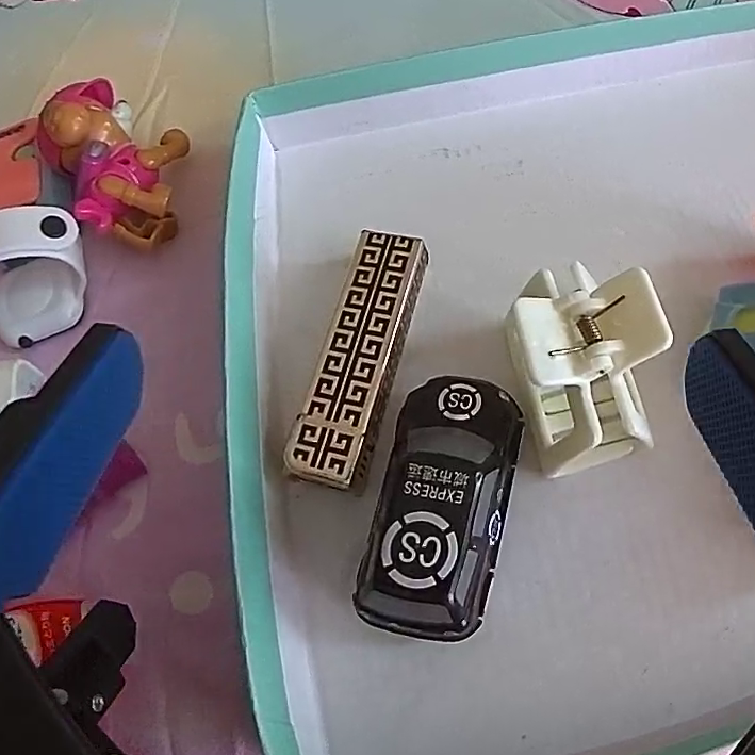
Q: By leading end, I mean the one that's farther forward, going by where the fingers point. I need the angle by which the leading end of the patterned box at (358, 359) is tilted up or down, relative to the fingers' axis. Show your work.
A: Ends: upper (396, 230); lower (320, 486)
Axis, lower to upper (right, down, forward): [0.26, -0.92, 0.31]
Fingers: [0.04, -0.58, 0.81]
Result: Up by 35 degrees
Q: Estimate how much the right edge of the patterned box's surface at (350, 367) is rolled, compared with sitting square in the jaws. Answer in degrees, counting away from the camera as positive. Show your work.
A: Normal (right, down, forward): [-0.16, -0.35, -0.92]
Line between the fingertips: [1.00, 0.01, -0.04]
Result: -7
